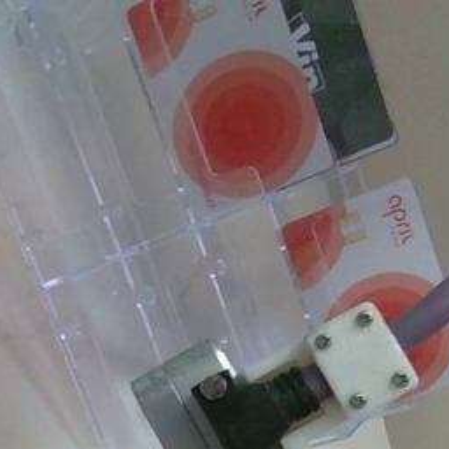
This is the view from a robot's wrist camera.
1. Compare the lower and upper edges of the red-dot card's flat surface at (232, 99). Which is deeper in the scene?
Upper
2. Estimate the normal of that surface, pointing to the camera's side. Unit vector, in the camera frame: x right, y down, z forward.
(0.12, -0.09, -0.99)
